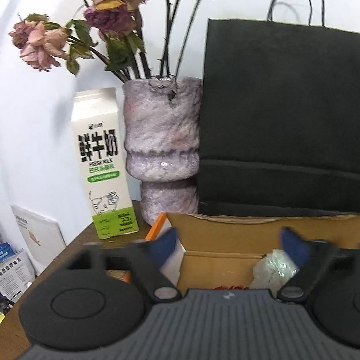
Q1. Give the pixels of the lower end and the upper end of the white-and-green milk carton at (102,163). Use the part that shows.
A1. (120,236) and (93,89)

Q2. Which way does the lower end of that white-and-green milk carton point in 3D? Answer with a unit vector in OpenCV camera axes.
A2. x=0.10, y=0.93, z=0.35

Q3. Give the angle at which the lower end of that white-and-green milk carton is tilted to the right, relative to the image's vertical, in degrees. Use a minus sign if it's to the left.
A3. 10

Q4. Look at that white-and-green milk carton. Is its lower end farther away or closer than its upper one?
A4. Farther away.

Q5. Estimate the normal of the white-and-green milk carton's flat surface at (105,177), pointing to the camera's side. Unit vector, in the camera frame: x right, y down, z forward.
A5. x=0.32, y=0.33, z=-0.89

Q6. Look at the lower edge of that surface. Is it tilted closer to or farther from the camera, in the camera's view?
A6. Farther from the camera.

